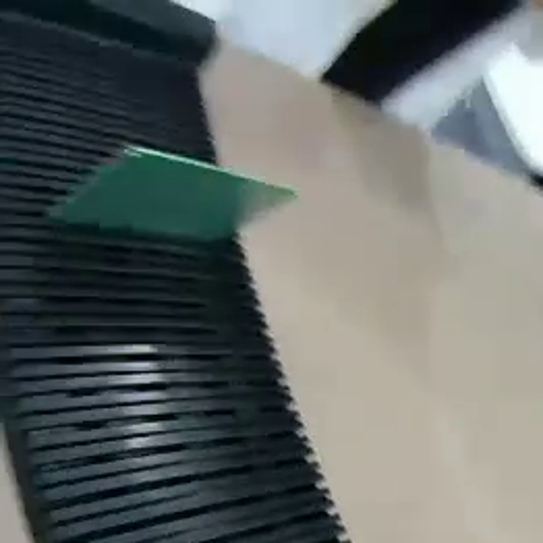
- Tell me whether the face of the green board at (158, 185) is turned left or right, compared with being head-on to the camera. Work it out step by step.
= Normal (right, down, forward): x=0.22, y=0.93, z=-0.29
Result: right
